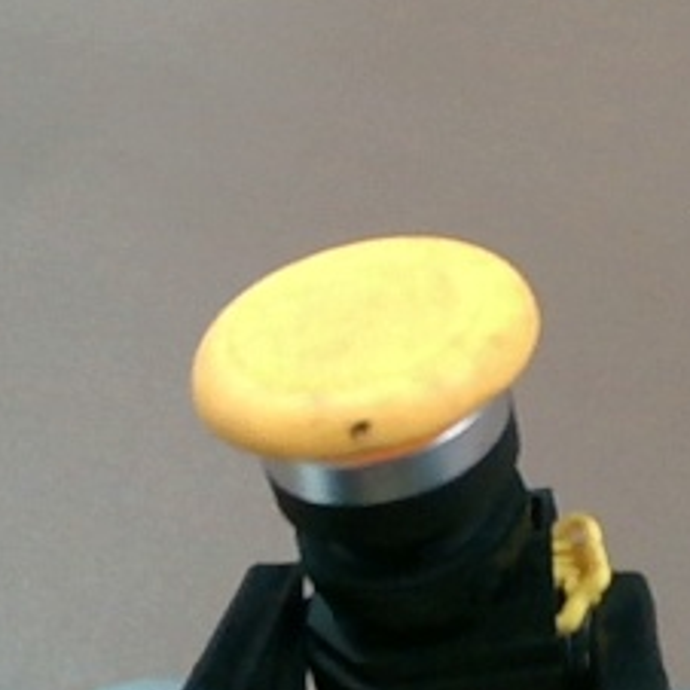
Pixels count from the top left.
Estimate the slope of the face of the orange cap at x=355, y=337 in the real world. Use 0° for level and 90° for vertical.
9°
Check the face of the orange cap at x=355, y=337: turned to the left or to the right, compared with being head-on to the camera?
left
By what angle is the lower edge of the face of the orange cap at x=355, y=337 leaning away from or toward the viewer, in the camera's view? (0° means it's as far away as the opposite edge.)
toward by 53°
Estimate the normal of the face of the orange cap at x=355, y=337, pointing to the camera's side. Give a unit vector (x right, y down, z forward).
x=-0.20, y=-0.78, z=-0.59
